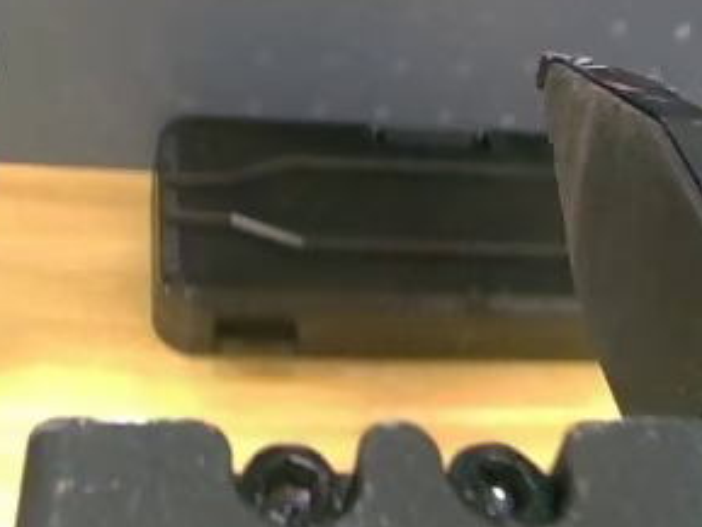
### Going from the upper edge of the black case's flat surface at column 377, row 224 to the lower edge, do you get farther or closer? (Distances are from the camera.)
Closer

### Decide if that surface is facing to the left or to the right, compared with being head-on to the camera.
Right

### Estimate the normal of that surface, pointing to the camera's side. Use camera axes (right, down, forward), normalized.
x=0.24, y=-0.56, z=-0.79

